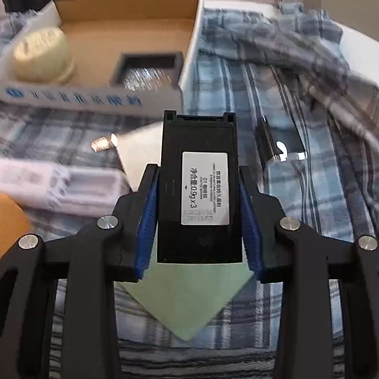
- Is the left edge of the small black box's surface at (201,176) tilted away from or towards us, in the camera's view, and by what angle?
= Towards us by 3°
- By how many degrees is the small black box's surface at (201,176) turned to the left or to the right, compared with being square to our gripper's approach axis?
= To the right by 2°
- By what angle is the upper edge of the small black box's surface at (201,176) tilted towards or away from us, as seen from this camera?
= Away from us by 15°
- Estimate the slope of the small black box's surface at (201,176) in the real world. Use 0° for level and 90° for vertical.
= 15°
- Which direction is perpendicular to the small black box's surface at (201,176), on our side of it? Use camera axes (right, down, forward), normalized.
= [0.01, -0.21, -0.98]
